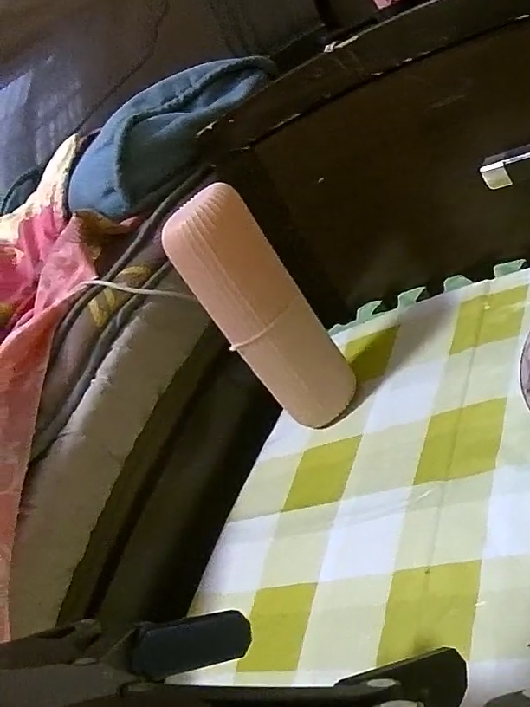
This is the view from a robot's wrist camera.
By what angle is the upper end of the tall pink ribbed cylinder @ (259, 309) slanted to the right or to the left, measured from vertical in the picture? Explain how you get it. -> Ends: upper (191, 197); lower (335, 419)
Result: left by 33 degrees
